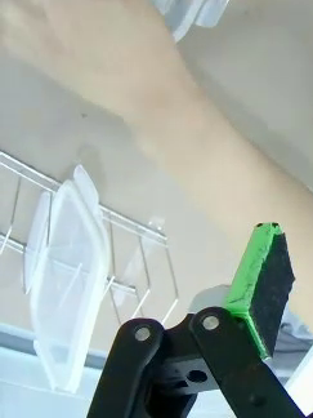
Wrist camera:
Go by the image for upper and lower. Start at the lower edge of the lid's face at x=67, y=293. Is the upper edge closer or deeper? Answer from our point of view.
deeper
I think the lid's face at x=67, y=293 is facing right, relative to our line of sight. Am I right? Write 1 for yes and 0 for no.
0
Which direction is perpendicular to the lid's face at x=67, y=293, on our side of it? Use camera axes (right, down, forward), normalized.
x=-0.87, y=-0.23, z=-0.44
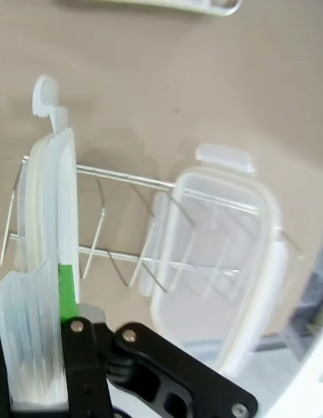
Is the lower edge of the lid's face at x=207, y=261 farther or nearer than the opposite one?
farther
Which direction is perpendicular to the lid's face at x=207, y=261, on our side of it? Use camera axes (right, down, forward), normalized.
x=0.33, y=0.34, z=-0.88
